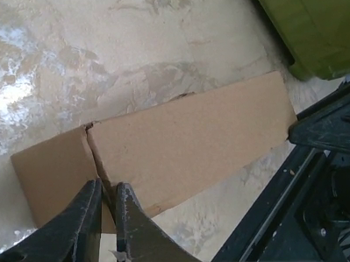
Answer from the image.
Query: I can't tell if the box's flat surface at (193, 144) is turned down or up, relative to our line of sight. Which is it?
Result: up
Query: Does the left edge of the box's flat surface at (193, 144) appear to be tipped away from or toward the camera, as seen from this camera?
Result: toward
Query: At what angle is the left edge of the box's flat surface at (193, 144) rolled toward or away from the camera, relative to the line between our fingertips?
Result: toward by 34 degrees
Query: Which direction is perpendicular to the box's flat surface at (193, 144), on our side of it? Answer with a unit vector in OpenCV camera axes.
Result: (0.68, -0.22, -0.70)
